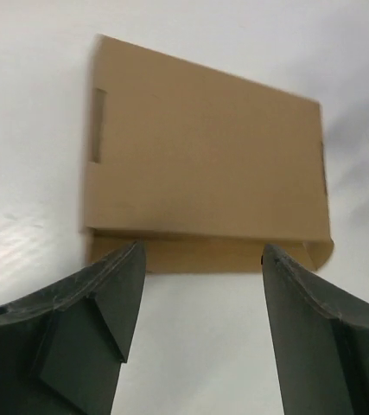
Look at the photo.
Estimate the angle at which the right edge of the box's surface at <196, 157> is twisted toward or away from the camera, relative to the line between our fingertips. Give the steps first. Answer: Normal (right, down, forward): (0.41, -0.18, -0.89)
Line between the fingertips: (1.00, 0.01, -0.10)
Result: away from the camera by 29 degrees
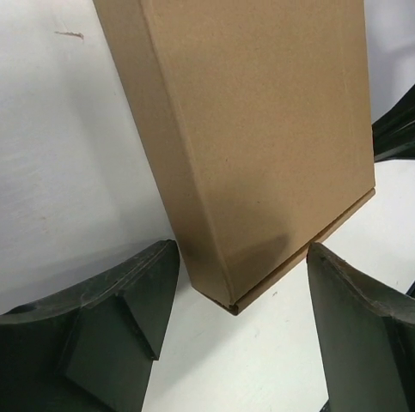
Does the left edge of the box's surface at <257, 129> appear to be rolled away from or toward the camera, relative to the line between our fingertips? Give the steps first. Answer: Normal (right, down, forward): (0.61, 0.13, -0.78)
Line between the fingertips: (0.99, 0.01, -0.14)
Result: toward the camera
